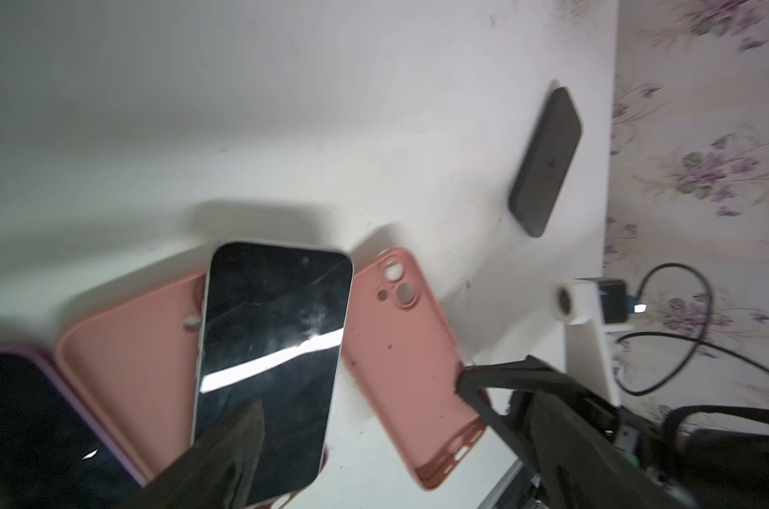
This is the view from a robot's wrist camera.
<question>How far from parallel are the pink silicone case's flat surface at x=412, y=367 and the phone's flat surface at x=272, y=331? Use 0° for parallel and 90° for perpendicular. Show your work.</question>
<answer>Normal (right, down, forward): x=0.31, y=-0.04, z=-0.95
Other normal: x=0.45, y=0.21, z=-0.87
Result: 17°</answer>
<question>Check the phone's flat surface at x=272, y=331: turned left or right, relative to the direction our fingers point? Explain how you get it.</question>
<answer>Normal (right, down, forward): x=0.45, y=0.21, z=-0.87
Fingers: x=0.05, y=-0.46, z=0.89
Result: right</answer>
